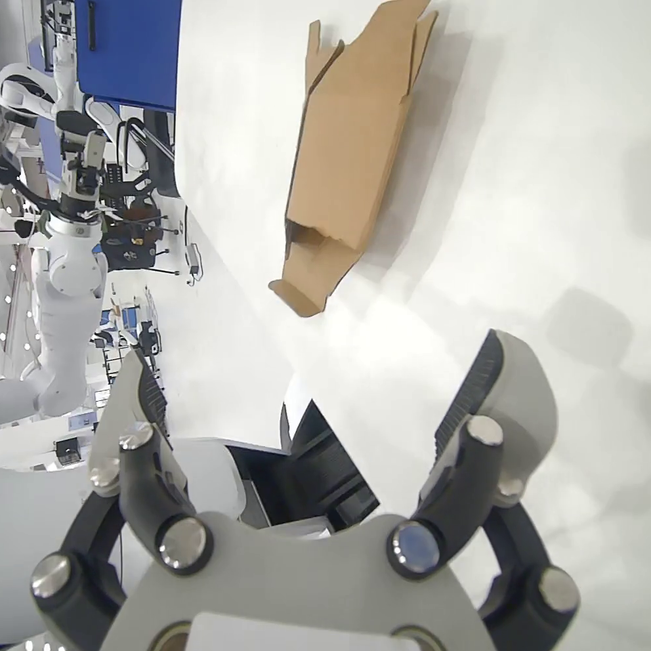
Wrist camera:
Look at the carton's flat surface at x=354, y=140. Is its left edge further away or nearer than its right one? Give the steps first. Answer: Normal (right, down, forward): x=-0.72, y=0.09, z=-0.68
Result: further away
